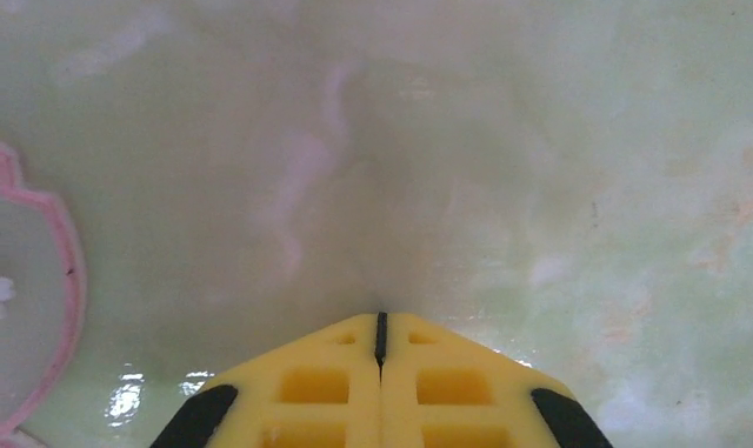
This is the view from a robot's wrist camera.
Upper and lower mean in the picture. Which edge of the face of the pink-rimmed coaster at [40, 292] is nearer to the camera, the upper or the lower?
the upper edge
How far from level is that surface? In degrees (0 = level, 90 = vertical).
1°
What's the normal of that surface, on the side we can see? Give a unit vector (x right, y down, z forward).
x=0.20, y=0.36, z=-0.91
